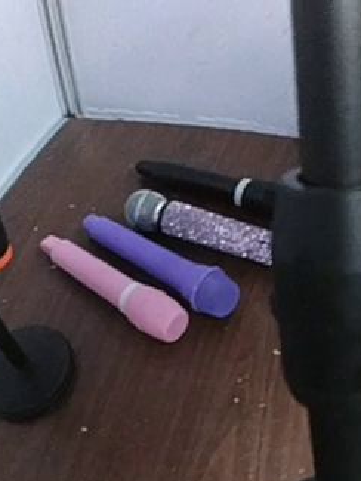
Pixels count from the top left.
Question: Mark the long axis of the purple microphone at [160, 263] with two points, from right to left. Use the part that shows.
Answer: [235, 307] and [85, 219]

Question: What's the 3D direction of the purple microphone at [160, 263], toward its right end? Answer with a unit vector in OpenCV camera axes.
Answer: (0.69, 0.37, -0.62)

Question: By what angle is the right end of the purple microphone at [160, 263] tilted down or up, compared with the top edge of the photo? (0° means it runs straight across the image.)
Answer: 30 degrees down

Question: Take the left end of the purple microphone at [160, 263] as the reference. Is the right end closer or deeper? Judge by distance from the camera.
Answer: Closer

